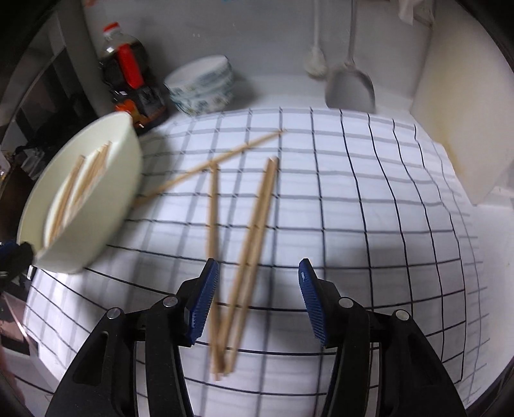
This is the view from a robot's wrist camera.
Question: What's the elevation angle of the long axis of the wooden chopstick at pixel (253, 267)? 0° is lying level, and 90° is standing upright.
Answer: 0°

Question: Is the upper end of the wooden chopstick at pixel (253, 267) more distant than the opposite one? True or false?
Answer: true

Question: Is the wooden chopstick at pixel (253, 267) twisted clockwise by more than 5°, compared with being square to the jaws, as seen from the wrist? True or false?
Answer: true

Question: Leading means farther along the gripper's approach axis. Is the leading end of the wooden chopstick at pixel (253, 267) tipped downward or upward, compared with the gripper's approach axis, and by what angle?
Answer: up by 46°

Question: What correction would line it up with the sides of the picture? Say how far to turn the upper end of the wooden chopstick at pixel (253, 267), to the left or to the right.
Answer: turn it left by 12°

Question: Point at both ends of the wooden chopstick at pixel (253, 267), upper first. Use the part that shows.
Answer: (275, 158) and (230, 375)

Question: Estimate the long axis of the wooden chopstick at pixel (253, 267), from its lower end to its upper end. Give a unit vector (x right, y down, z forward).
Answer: x=0.19, y=-0.83, z=0.53

